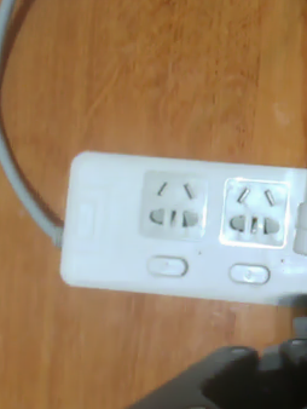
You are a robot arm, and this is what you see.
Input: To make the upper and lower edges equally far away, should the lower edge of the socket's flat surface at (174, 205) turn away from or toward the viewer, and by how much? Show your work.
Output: Normal (right, down, forward): x=-0.28, y=-0.05, z=-0.96
Result: Turn it away from the viewer by 3°.
